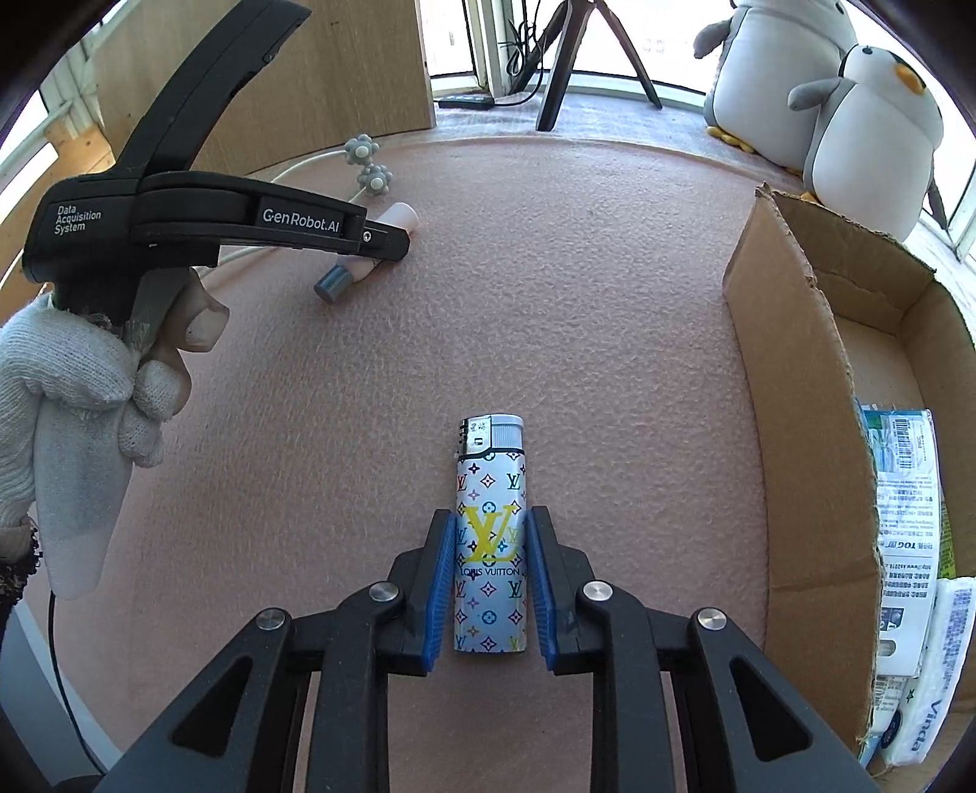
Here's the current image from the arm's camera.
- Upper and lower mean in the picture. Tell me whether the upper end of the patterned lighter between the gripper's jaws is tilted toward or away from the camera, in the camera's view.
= Away.
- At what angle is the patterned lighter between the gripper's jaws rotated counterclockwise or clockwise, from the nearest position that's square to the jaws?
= 0 deg.
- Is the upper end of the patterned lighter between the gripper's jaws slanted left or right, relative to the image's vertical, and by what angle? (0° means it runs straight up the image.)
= 0 deg.
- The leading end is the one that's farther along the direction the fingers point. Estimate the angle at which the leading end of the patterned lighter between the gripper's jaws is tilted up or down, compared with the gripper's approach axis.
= Up by 50 deg.
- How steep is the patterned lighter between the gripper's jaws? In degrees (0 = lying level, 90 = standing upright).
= 1 deg.
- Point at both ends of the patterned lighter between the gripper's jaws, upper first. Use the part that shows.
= (491, 414) and (490, 652)
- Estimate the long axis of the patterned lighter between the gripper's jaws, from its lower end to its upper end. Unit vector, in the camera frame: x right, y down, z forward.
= x=0.01, y=-0.87, z=0.49
